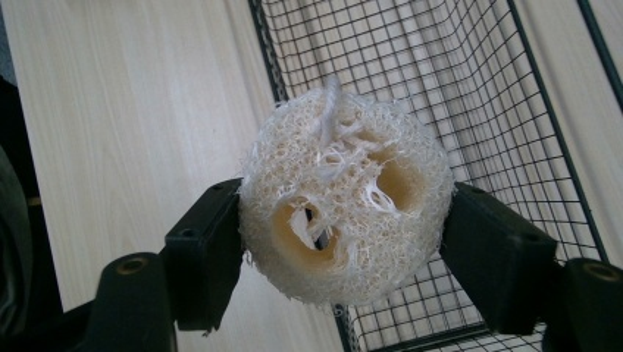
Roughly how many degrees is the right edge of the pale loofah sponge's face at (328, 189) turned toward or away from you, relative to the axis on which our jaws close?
away by 1°
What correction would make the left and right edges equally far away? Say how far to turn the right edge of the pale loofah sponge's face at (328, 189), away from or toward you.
turn it toward me by 5°
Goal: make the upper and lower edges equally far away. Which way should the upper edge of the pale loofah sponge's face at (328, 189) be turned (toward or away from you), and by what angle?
turn it away from me by 9°
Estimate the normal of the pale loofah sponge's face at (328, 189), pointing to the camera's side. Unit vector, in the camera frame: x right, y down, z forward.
[0.03, 0.12, -0.99]
